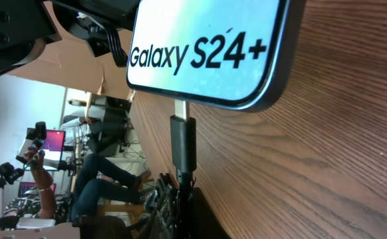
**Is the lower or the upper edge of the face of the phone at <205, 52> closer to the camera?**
the lower edge

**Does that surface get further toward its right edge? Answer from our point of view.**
no

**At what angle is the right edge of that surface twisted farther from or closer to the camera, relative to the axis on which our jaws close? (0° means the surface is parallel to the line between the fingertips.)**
48 degrees closer to the camera

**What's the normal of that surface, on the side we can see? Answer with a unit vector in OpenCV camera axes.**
[-0.73, -0.08, -0.67]

